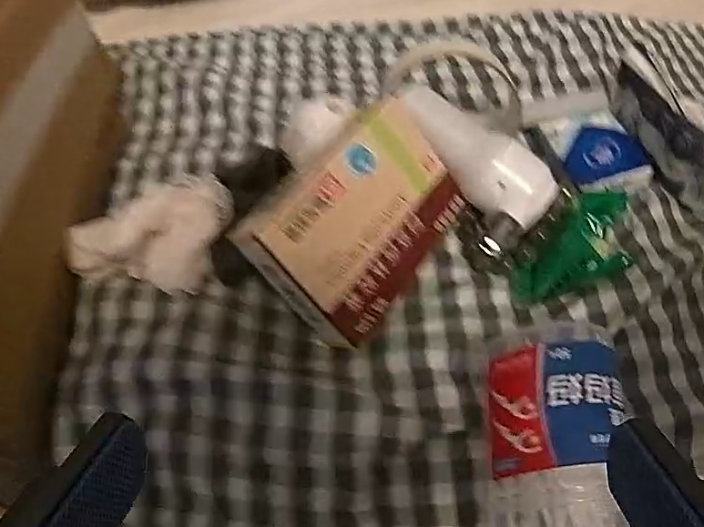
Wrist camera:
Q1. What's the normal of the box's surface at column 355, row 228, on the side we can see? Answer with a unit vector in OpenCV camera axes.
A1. [0.54, -0.04, -0.84]

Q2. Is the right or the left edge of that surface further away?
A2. Right.

